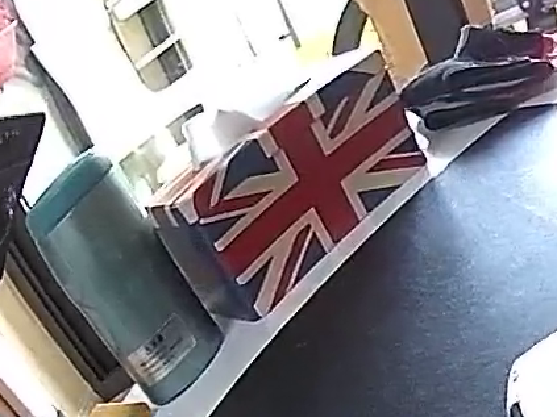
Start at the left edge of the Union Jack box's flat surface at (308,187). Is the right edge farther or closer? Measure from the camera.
farther

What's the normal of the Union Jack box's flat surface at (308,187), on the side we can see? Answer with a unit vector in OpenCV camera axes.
[0.43, 0.01, -0.90]

